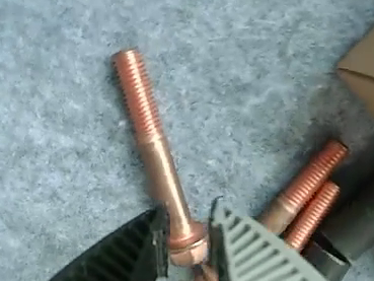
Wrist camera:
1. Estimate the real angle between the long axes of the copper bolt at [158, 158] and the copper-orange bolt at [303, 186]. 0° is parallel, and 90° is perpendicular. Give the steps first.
Ends: upper [120, 51]; lower [196, 264]
Axis, lower to upper (right, down, forward): [-0.31, -0.91, -0.26]
Other ends: upper [341, 143]; lower [266, 228]
Other axis, lower to upper: [0.64, -0.77, -0.08]
Result: 58°
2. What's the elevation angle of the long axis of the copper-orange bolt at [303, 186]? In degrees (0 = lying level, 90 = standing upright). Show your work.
Ends: lower [266, 228]; upper [341, 143]
Axis, upper to lower (right, down, forward): [-0.64, 0.77, 0.08]
Up: [0.13, 0.26, -0.96]
Result: 2°
